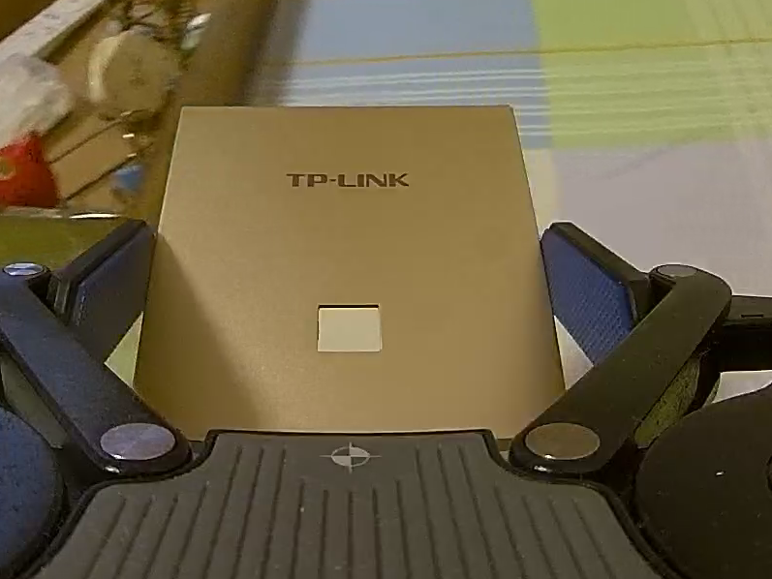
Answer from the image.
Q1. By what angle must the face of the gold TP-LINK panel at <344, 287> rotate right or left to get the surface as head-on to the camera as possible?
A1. 0 deg

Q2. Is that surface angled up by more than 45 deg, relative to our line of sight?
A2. no

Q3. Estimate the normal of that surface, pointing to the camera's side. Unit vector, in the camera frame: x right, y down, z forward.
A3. [0.05, -0.45, -0.89]

